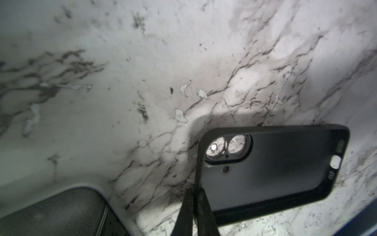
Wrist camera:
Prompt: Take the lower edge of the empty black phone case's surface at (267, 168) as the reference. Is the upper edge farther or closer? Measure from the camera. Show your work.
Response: Normal (right, down, forward): (0.23, 0.24, -0.94)
Result: closer

